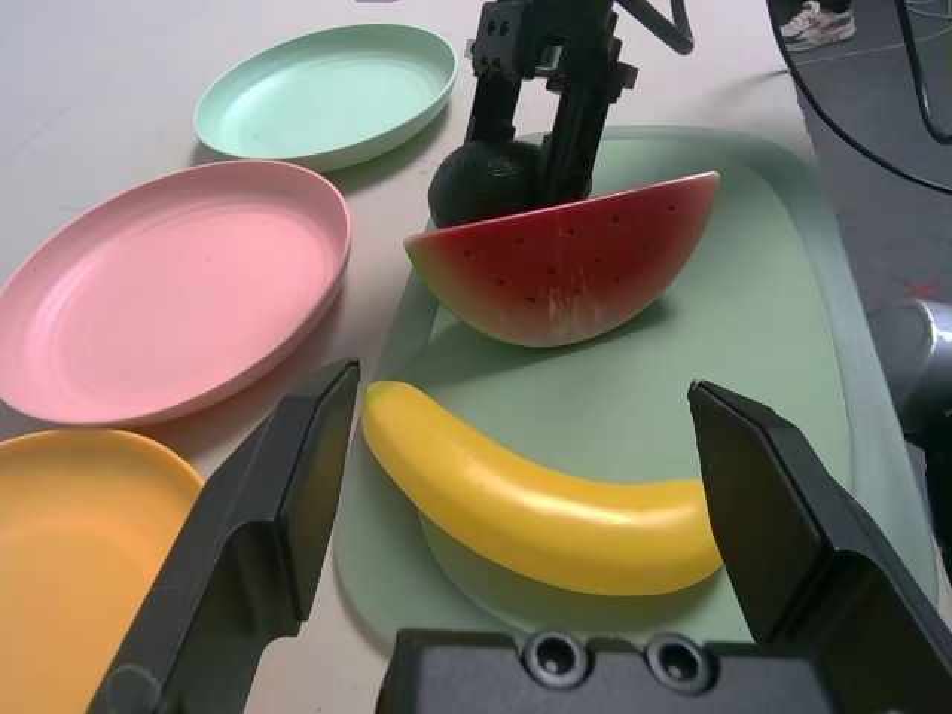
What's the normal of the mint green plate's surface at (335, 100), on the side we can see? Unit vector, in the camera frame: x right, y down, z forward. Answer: x=-0.16, y=-0.60, z=-0.78
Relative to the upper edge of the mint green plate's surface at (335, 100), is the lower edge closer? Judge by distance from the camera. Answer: yes
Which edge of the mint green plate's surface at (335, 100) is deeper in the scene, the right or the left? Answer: the left edge
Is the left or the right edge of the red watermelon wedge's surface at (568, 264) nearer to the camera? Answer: the left edge
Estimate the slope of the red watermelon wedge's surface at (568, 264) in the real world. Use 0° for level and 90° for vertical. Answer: 77 degrees
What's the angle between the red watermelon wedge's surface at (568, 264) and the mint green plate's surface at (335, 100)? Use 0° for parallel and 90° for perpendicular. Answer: 75 degrees
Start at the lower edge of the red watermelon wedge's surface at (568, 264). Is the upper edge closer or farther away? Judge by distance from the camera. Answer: closer
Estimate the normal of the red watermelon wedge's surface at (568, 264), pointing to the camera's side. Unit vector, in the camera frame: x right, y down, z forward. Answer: x=0.10, y=0.58, z=-0.81
